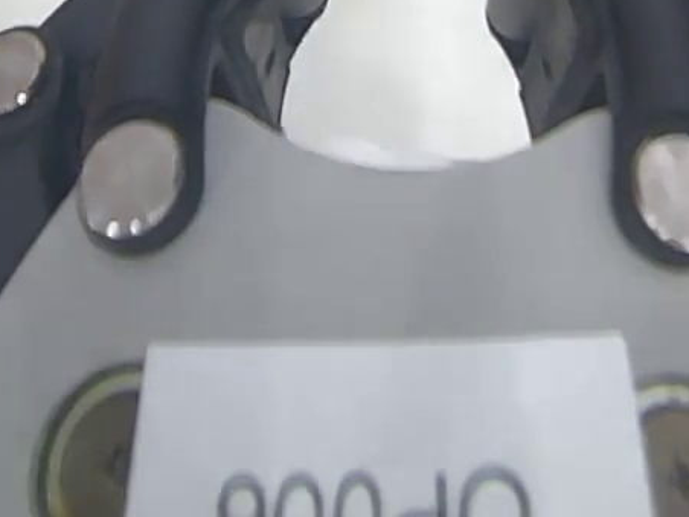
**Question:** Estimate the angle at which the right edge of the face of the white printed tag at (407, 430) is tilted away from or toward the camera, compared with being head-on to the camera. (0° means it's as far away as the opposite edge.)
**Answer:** 0°.

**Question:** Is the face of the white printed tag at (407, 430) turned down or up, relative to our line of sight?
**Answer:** Up.

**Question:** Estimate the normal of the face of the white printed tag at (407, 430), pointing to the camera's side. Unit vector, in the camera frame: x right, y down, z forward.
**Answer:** [-0.07, -0.30, -0.95]

